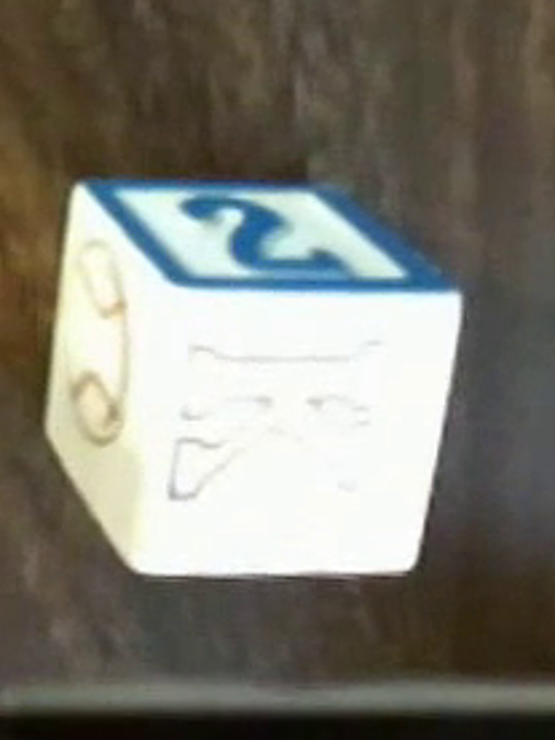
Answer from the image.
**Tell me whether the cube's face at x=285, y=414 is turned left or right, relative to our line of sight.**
Right.

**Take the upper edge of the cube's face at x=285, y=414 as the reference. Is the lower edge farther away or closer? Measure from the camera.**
Farther away.

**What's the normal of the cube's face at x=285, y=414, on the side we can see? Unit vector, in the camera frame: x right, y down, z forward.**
(0.37, 0.42, -0.83)

